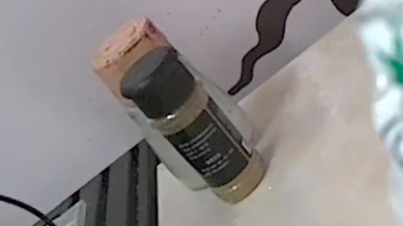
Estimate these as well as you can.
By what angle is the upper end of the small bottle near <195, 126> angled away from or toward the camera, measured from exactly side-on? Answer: 22° toward
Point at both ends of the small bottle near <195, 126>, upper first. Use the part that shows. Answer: <137, 58> and <251, 191>
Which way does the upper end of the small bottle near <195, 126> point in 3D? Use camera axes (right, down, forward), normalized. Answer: (-0.61, -0.70, -0.37)
